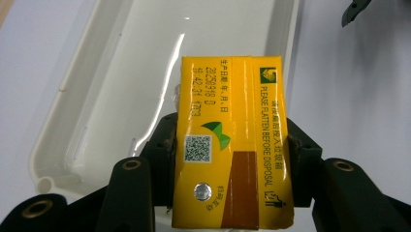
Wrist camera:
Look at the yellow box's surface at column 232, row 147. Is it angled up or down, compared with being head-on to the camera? Up.
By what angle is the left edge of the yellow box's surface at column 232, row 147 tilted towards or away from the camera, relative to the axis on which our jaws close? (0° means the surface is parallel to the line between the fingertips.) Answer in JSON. {"direction": "away", "degrees": 2}
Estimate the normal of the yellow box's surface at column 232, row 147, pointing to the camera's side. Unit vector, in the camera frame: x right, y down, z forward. (-0.03, -0.29, -0.96)
